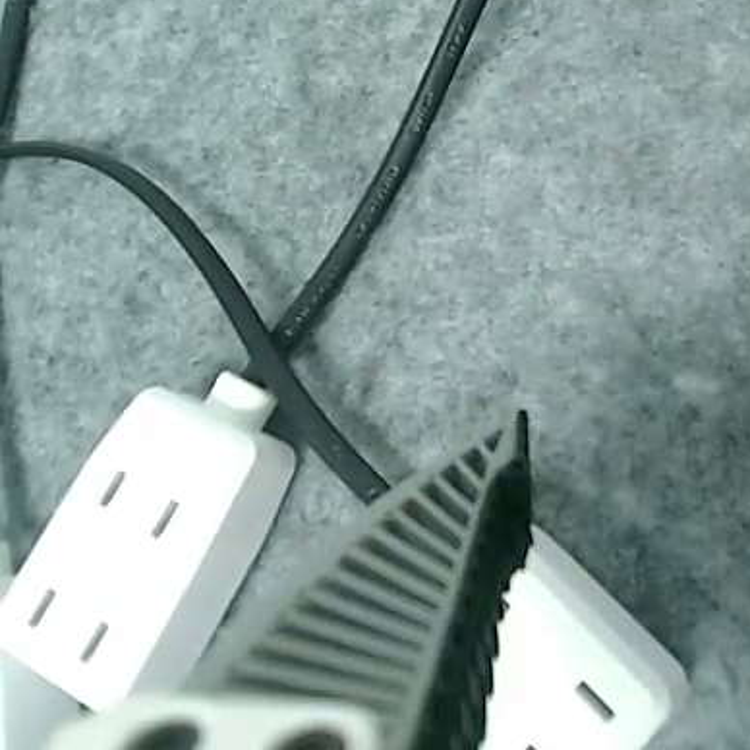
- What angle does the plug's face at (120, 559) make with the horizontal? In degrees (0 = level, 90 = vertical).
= 8 deg
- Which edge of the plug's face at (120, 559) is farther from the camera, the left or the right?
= Left
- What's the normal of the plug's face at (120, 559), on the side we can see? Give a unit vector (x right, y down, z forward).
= x=-0.34, y=-0.22, z=-0.92
